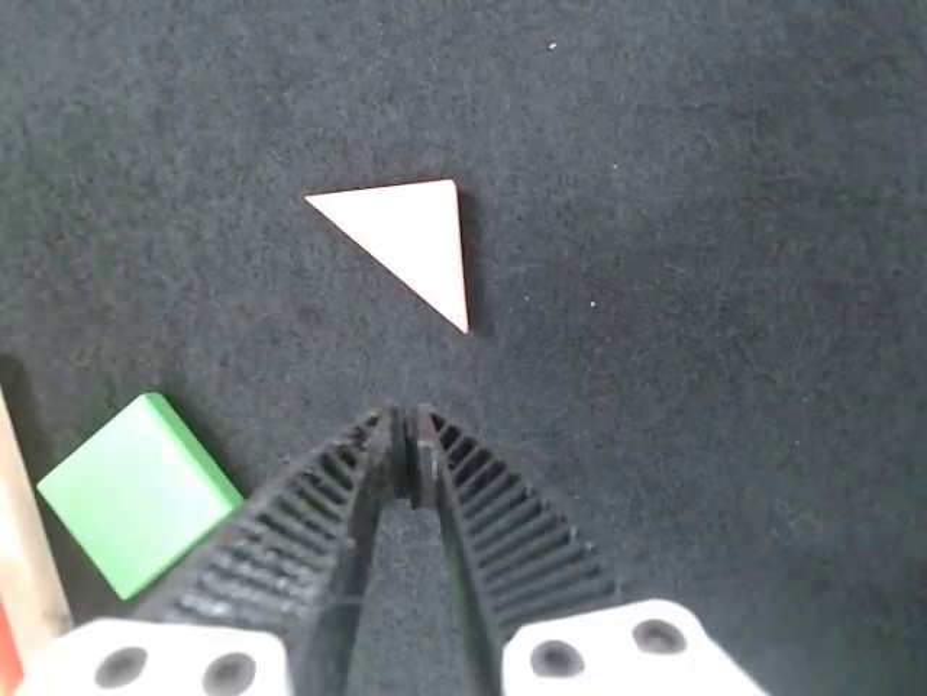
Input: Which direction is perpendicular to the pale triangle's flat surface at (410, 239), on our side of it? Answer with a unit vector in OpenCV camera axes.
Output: [-0.08, 0.02, -1.00]
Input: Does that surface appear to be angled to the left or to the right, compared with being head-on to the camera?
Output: Left
